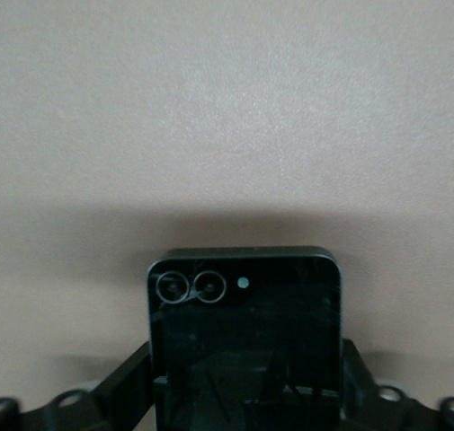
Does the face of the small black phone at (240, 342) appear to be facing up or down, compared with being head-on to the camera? Down
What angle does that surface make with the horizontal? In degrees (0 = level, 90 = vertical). 2 degrees
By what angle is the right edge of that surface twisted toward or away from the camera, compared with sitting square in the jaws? 0 degrees
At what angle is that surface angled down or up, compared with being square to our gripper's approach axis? 1 degree down
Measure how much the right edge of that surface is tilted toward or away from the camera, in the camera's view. 5 degrees toward
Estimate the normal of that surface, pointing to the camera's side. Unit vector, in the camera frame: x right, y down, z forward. (-0.13, 0.10, -0.99)
